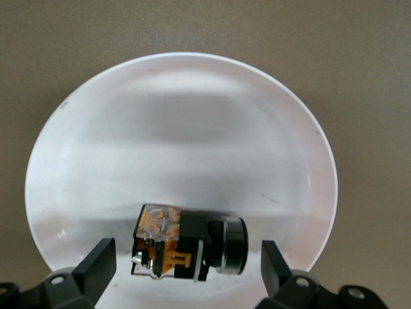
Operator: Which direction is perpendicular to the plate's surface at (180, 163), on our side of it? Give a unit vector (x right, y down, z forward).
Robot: x=0.06, y=0.31, z=-0.95
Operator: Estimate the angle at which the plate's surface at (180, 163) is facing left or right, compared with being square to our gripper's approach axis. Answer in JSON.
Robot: {"direction": "right", "degrees": 3}
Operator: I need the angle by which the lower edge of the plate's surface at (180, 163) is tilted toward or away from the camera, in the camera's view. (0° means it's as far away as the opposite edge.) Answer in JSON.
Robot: {"direction": "away", "degrees": 20}
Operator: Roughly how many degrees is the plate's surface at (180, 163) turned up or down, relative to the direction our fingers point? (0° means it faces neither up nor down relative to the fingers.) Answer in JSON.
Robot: {"direction": "down", "degrees": 12}
